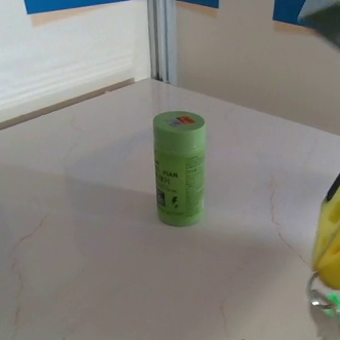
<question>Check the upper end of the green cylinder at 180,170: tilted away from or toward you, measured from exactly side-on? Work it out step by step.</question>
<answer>Ends: upper 176,111; lower 184,225
Axis, lower to upper (right, down, forward): [-0.07, -0.88, -0.47]
Result: Toward.</answer>
